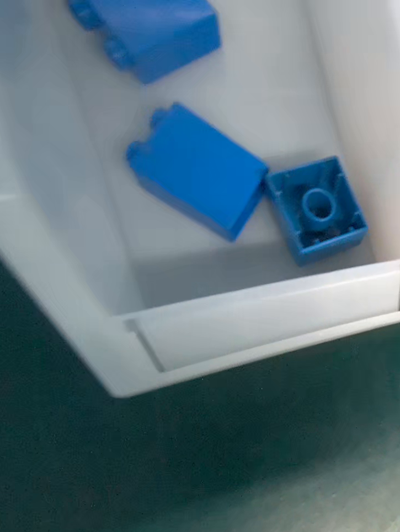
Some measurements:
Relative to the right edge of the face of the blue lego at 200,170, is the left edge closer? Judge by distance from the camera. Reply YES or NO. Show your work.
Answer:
Normal (right, down, forward): [-0.17, -0.23, -0.96]
Result: NO
